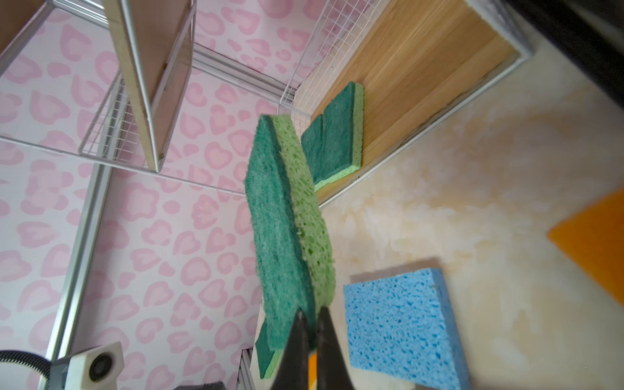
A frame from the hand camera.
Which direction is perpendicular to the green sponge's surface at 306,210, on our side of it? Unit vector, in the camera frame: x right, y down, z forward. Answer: [0.31, -0.53, -0.79]
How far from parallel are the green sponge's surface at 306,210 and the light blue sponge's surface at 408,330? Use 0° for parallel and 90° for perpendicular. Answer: 80 degrees
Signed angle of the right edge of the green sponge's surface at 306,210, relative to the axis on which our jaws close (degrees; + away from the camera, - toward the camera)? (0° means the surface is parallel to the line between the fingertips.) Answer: 17
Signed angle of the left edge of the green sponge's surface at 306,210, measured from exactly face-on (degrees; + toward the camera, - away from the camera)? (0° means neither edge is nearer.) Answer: 19
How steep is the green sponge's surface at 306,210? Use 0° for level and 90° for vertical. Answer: 80 degrees
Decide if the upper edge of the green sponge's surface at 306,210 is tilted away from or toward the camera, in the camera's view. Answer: Away from the camera
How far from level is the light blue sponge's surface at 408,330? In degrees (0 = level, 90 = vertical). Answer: 1 degree
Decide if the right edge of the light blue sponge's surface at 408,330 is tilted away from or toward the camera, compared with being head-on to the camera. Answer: Toward the camera
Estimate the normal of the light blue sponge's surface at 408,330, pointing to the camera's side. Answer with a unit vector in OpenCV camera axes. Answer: [-0.88, -0.18, -0.44]
